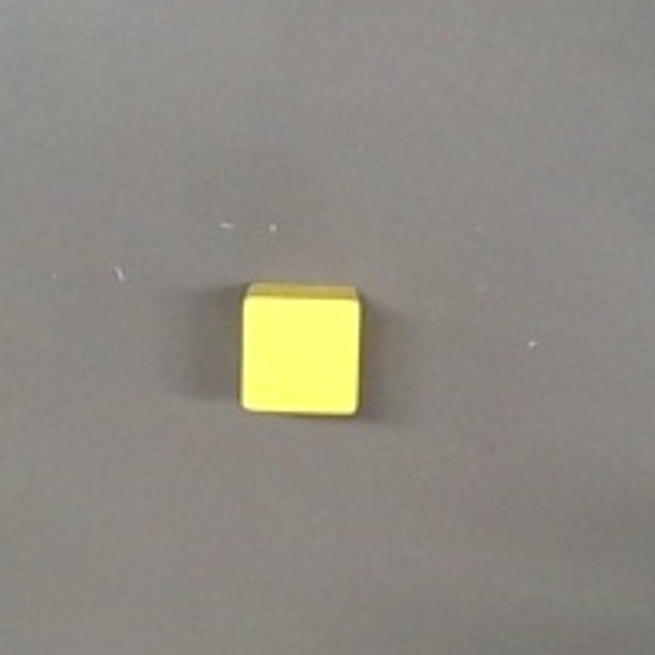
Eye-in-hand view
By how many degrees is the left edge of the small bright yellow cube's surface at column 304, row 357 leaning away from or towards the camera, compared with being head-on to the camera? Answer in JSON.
{"direction": "away", "degrees": 1}

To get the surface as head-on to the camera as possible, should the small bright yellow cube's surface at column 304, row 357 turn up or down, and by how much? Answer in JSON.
{"turn": "up", "degrees": 10}

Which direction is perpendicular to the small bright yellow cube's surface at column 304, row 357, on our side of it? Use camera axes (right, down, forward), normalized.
(0.01, 0.15, -0.99)

